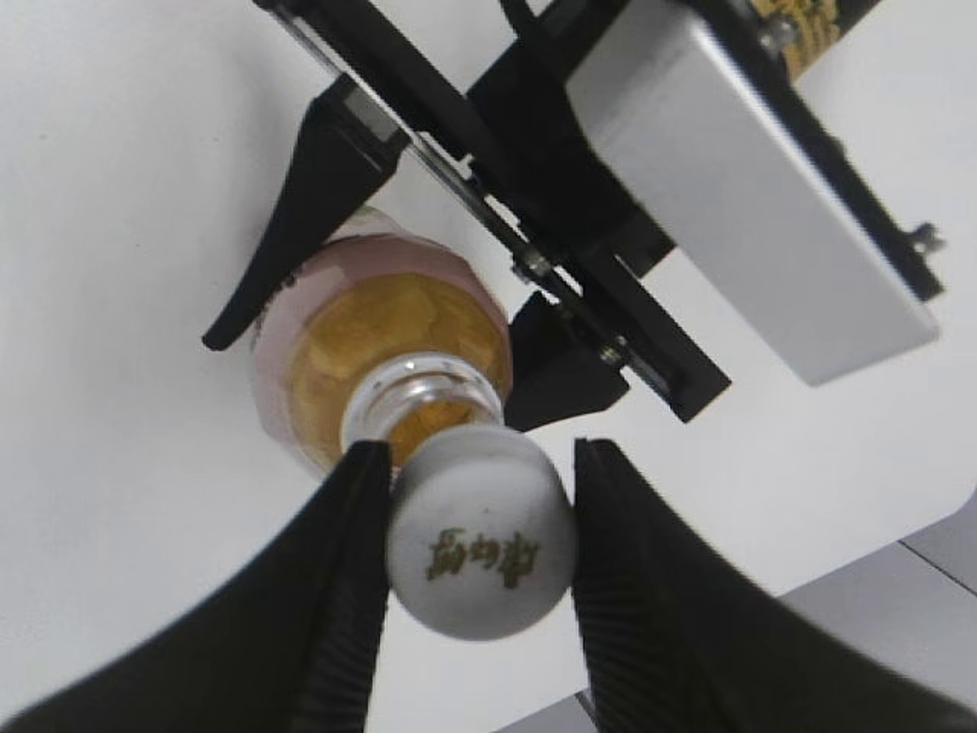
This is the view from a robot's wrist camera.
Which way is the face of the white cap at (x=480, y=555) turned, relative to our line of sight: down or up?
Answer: down
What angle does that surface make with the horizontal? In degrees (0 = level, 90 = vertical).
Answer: 23°
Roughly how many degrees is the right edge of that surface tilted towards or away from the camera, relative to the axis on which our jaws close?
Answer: away by 5°
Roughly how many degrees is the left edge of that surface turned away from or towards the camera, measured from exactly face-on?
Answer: towards by 6°
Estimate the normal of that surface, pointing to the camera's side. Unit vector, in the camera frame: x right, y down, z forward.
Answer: [0.11, 0.22, -0.97]
